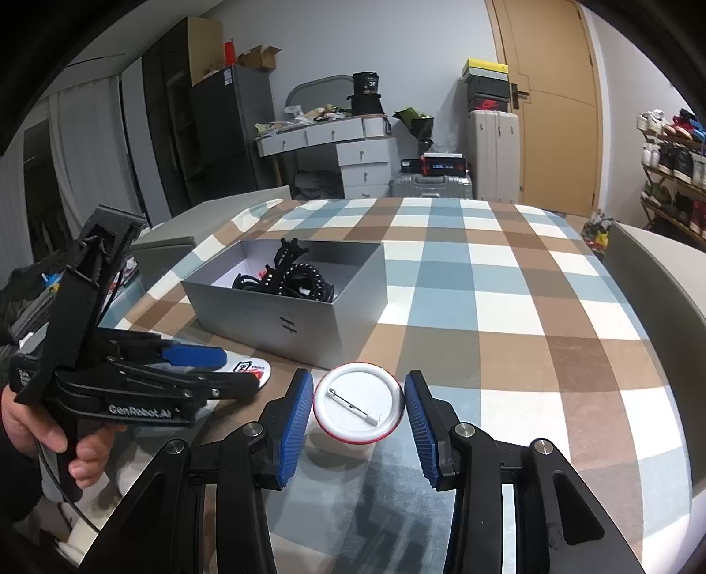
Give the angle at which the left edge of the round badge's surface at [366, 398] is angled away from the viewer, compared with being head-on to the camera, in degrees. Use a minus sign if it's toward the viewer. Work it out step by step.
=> Normal (right, down, forward): (-0.06, -0.71, -0.70)
Result: 1
